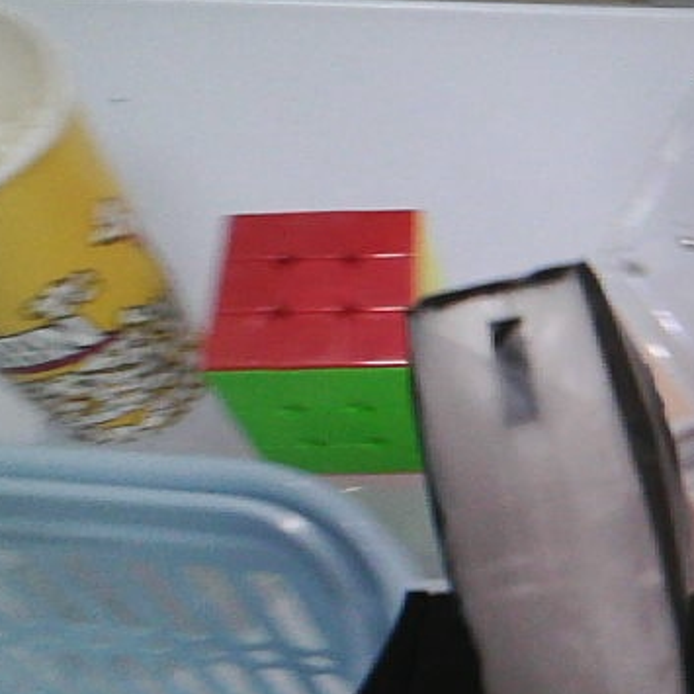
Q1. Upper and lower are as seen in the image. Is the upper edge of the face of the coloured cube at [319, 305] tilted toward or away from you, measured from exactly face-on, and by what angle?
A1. 41° away

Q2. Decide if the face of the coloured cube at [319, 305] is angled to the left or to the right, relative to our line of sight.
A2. left

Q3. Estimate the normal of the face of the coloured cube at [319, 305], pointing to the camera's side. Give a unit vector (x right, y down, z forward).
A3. (-0.18, -0.61, -0.77)

